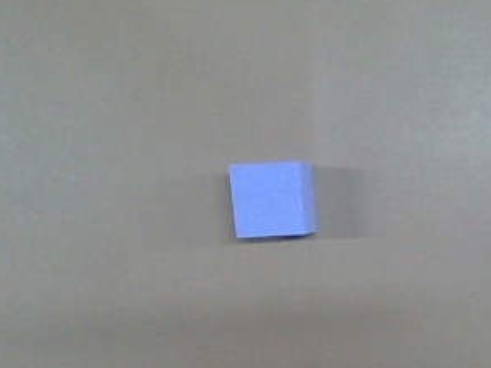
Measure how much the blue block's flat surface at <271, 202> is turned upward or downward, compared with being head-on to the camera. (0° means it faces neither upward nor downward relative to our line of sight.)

down by 1 degree

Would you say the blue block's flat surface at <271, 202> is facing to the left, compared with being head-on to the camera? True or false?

true

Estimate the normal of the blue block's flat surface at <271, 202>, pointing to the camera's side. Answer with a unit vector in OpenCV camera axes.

[-0.26, 0.00, -0.96]

